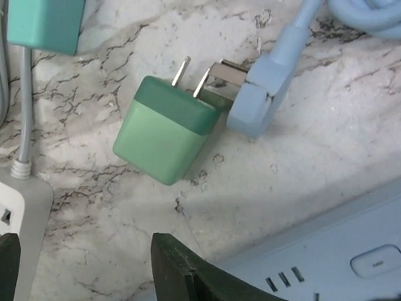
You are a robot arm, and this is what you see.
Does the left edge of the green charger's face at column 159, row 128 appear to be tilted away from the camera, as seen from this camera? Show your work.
Normal (right, down, forward): (-0.20, 0.09, -0.98)
Result: Yes
